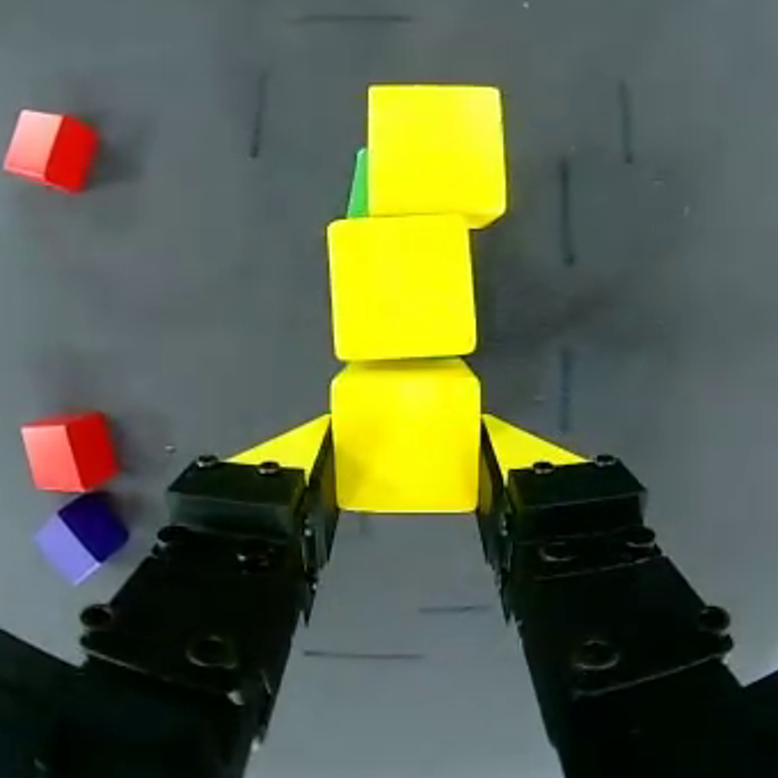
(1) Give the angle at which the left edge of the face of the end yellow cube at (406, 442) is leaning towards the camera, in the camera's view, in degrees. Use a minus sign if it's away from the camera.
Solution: -3
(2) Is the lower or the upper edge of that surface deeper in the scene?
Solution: lower
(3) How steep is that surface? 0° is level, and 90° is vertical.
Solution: 3 degrees
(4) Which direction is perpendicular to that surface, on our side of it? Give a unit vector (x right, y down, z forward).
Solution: (-0.09, 0.19, -0.98)
